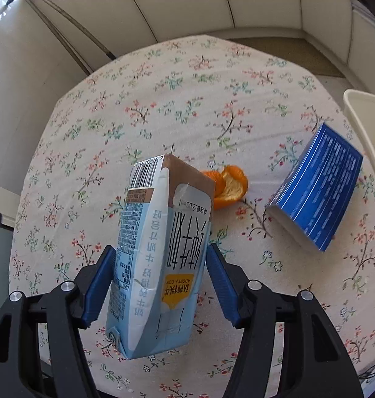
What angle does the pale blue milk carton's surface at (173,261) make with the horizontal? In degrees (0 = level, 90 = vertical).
62°
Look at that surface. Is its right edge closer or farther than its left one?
farther
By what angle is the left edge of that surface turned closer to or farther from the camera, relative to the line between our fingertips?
closer by 37°
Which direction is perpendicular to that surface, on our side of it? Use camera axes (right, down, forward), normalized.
(0.71, -0.01, -0.70)
